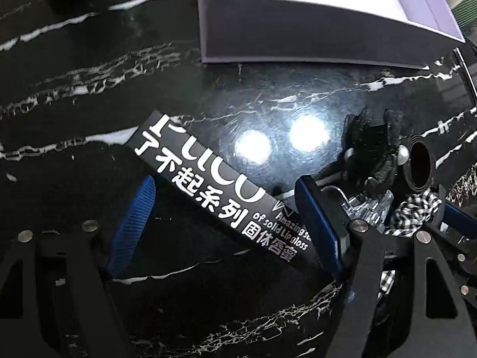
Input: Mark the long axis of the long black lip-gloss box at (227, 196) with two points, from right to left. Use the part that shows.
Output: (319, 261) and (141, 123)
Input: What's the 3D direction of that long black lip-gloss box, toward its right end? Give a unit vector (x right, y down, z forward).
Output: [0.77, 0.62, 0.17]
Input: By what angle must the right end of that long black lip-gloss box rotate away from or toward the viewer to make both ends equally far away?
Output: turn it 13 degrees toward the viewer
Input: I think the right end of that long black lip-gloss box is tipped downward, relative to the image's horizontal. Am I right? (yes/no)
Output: yes
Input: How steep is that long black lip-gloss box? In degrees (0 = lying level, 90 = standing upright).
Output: 2 degrees
